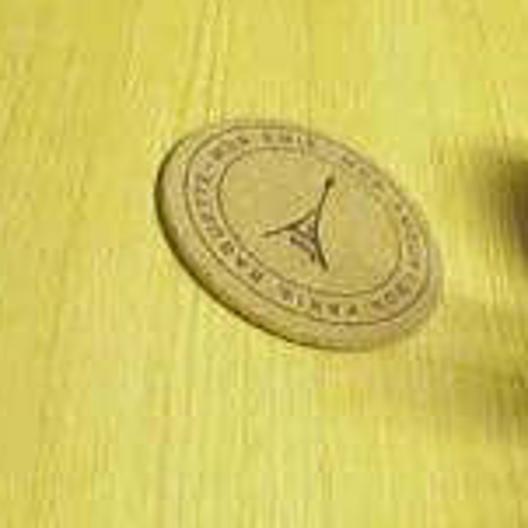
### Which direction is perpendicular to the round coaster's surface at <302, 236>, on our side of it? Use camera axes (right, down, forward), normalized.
x=0.40, y=-0.59, z=-0.70

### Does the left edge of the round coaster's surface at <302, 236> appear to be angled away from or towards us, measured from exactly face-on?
towards us

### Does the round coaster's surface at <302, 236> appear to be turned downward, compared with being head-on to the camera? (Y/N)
N

